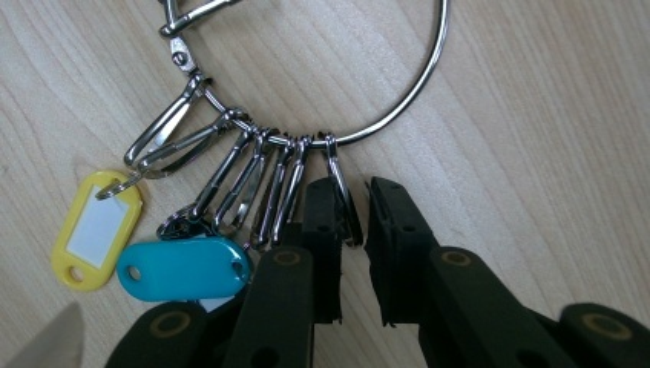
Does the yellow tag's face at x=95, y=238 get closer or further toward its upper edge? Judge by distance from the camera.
Closer
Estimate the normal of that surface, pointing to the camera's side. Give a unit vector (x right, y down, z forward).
[-0.05, 0.16, -0.99]
